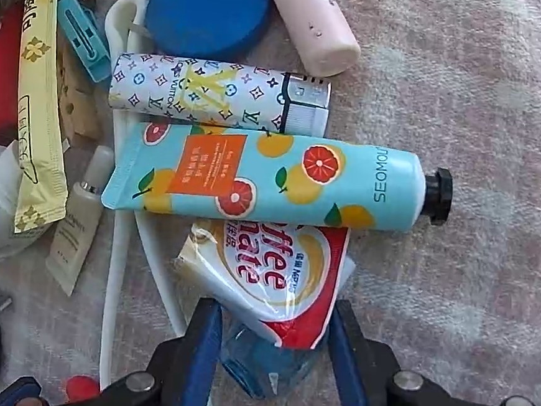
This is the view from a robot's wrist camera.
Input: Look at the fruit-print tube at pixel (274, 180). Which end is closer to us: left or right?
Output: Right
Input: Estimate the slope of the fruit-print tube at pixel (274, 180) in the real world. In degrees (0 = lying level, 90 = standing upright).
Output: 1 deg
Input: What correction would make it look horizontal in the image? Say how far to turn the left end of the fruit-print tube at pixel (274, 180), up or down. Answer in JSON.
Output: {"turn": "down", "degrees": 6}
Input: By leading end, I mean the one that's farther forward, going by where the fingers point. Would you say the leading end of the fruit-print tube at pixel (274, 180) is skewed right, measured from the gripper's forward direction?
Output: No
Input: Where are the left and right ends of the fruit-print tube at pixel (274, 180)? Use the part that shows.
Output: (103, 163) and (444, 201)
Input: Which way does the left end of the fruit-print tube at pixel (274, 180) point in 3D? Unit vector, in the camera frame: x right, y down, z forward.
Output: (-0.95, -0.12, 0.28)
